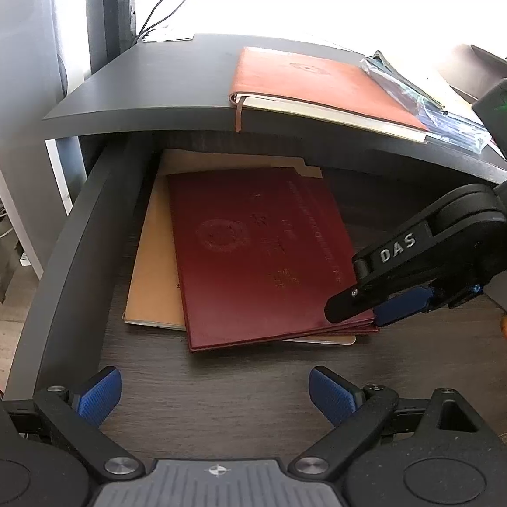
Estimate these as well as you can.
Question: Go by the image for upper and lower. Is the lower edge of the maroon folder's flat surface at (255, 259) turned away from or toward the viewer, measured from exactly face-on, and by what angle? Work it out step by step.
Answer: Normal (right, down, forward): [0.13, -0.68, -0.72]
Result: toward the viewer by 43 degrees

